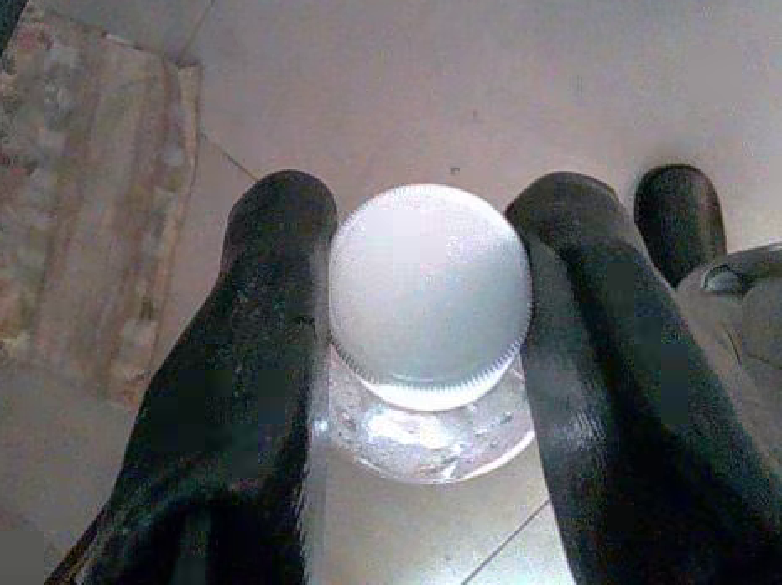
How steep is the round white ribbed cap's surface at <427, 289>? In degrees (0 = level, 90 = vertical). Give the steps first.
Normal (right, down, forward): (-0.01, -0.09, -1.00)
Up: (-0.24, 0.28, -0.93)
Result: 25 deg
